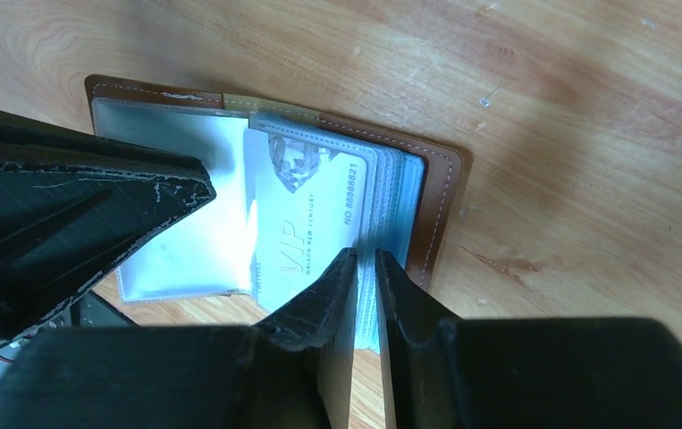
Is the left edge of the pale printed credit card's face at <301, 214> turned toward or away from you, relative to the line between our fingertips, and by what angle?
22 degrees away
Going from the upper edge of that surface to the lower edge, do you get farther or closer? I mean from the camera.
farther
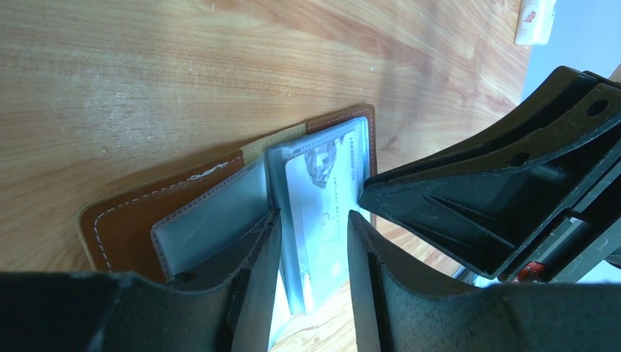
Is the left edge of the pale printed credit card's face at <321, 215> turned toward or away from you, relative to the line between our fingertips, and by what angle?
48 degrees toward
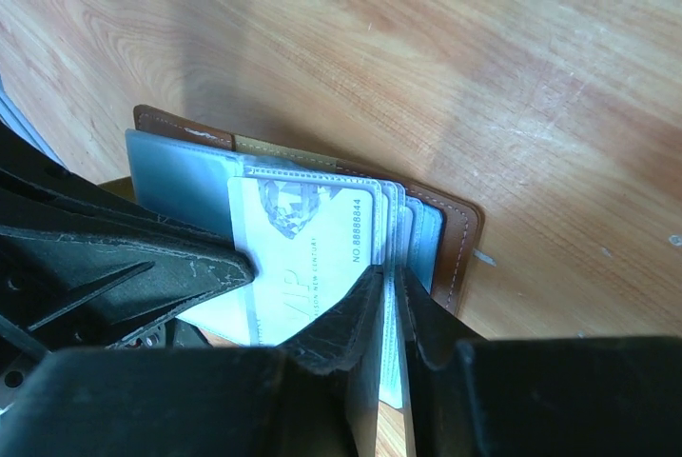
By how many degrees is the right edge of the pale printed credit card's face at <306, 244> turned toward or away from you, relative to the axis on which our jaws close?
11 degrees toward
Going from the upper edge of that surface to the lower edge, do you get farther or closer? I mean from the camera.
farther
